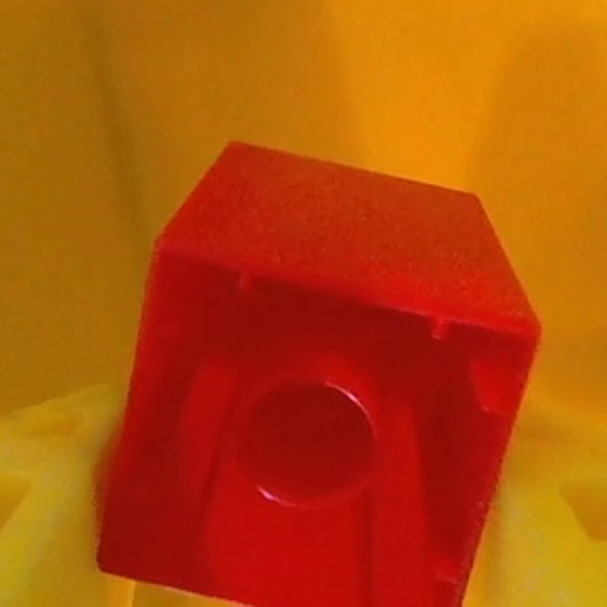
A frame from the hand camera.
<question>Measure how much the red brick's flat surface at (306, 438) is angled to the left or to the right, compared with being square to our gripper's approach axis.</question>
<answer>left by 6 deg</answer>
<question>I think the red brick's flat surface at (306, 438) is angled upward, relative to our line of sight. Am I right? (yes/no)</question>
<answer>no</answer>
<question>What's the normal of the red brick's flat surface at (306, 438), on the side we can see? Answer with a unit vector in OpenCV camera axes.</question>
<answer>[-0.09, 0.35, -0.93]</answer>
